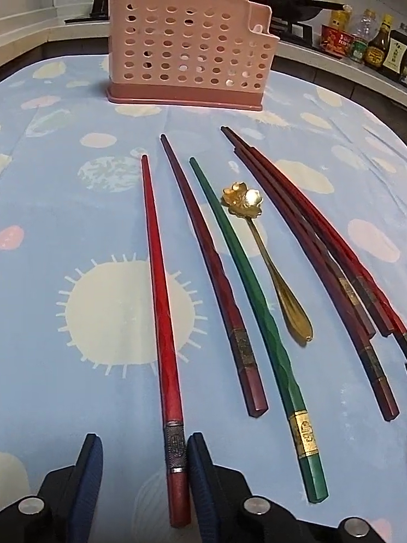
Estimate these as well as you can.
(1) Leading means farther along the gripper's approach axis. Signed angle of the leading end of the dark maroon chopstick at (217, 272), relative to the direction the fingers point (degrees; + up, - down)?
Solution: 46
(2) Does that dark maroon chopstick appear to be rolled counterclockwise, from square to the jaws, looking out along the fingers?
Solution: yes
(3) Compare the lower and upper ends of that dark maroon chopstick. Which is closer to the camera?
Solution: the lower end
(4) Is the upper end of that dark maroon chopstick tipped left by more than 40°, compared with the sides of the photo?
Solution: no
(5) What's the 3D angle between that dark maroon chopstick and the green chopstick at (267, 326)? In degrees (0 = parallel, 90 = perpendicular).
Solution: 1°
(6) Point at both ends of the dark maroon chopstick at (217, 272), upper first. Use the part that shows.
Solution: (161, 134) and (260, 416)
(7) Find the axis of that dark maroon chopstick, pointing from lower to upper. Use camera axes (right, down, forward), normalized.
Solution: [-0.23, -0.74, 0.64]
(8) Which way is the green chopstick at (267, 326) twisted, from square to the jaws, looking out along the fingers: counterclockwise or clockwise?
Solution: counterclockwise
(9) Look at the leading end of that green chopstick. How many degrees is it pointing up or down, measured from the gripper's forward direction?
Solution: up by 47°
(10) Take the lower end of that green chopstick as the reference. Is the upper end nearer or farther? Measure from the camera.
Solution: farther
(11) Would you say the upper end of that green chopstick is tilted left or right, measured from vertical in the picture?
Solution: left
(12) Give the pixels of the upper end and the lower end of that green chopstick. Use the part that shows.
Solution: (191, 157) and (318, 502)
